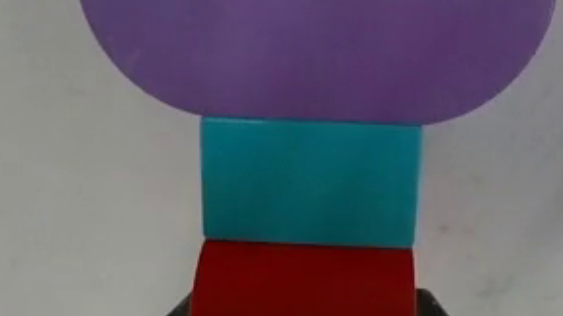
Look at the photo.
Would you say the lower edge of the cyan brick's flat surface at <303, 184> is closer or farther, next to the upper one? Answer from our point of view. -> Farther.
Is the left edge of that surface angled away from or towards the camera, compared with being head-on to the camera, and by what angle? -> Away from the camera by 6 degrees.
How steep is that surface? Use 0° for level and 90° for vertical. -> 10 degrees.
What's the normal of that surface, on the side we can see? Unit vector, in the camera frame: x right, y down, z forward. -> (-0.11, 0.40, -0.91)
